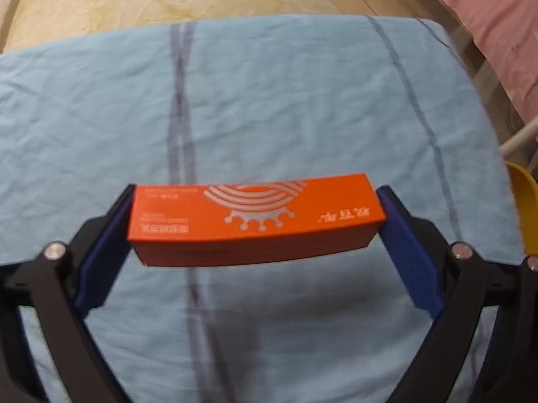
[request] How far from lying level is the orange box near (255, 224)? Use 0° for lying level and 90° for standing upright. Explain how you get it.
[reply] Ends: right (383, 208); left (127, 226)
Axis, left to right (right, down, forward): x=0.99, y=-0.07, z=0.15
Up: x=0.08, y=-0.22, z=-0.97
Result: 3 degrees
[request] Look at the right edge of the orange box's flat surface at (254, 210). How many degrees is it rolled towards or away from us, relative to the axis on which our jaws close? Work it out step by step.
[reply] Normal (right, down, forward): x=0.10, y=-0.53, z=-0.84
Line between the fingertips: x=1.00, y=0.00, z=0.05
Result: 3 degrees away from us
